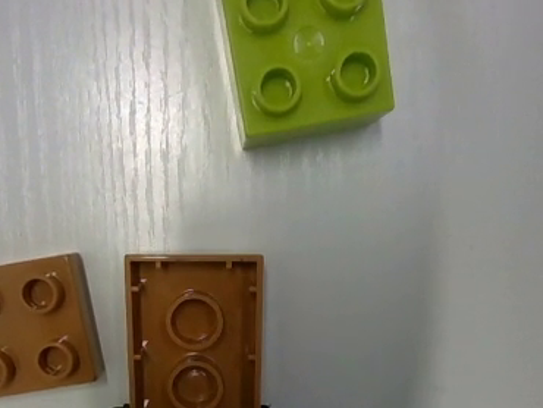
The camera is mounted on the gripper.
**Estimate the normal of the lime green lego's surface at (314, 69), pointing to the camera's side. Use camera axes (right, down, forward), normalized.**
x=0.08, y=0.00, z=-1.00

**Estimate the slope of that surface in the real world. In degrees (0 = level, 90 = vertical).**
2°

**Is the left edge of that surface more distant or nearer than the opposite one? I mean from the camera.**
nearer

